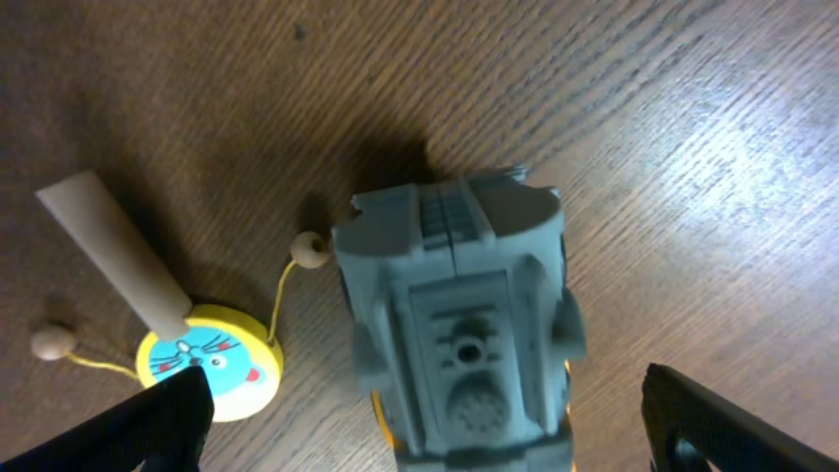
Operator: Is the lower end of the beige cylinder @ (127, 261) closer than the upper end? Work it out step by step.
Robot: Ends: lower (186, 331); upper (60, 181)
Axis, upper to lower (right, down, forward): x=0.37, y=0.82, z=0.45
Result: No
